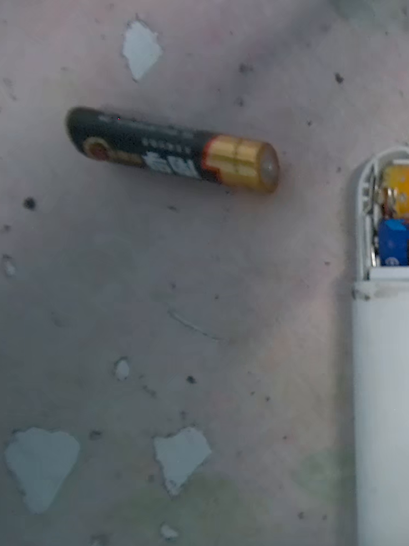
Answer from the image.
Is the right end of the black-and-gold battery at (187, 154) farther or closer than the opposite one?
Closer.
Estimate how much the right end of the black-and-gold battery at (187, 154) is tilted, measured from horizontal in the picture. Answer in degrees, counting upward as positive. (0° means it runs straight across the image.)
-11
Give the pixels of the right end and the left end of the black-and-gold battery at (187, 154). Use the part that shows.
(279, 172) and (67, 131)
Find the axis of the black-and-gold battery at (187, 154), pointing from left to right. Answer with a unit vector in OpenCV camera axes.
x=0.80, y=0.12, z=-0.59
